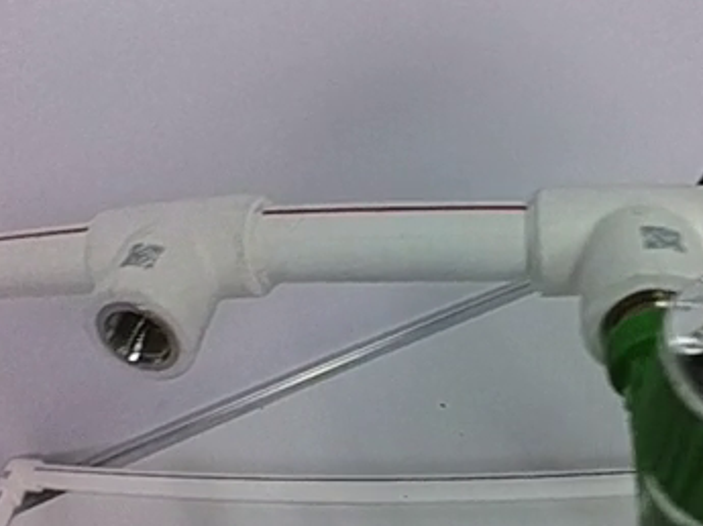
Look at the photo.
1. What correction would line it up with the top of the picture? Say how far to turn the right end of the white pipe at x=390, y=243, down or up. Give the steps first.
Ends: right x=527, y=244; left x=253, y=245
Result: 0°
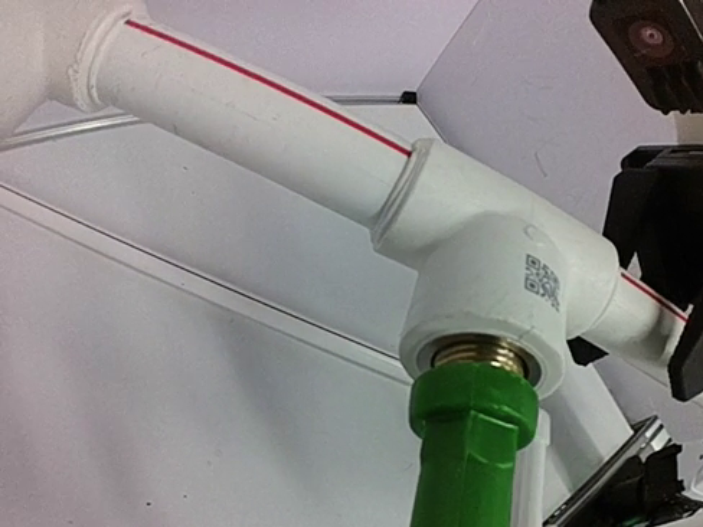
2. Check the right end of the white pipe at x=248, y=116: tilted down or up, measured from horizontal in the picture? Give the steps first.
Ends: right x=392, y=190; left x=100, y=50
Result: down
